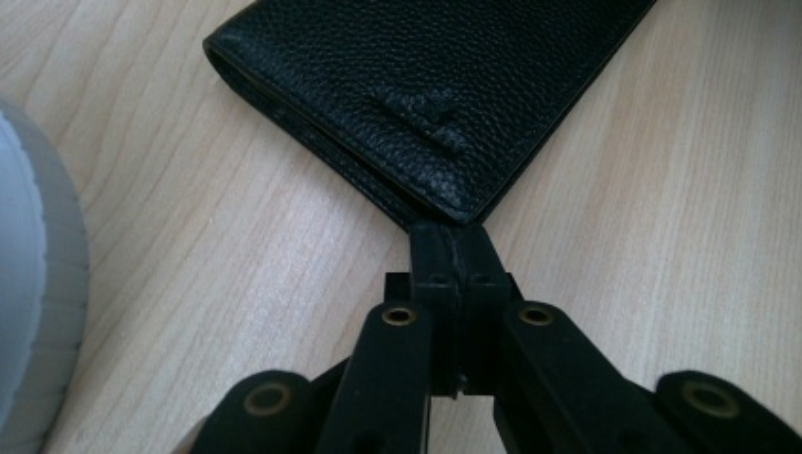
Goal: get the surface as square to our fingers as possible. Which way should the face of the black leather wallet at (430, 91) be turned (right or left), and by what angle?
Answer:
turn it left by 10 deg
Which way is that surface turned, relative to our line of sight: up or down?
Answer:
up
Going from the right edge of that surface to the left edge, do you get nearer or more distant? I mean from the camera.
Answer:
nearer
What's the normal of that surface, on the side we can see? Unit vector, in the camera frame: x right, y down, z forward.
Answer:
x=0.15, y=-0.30, z=-0.94
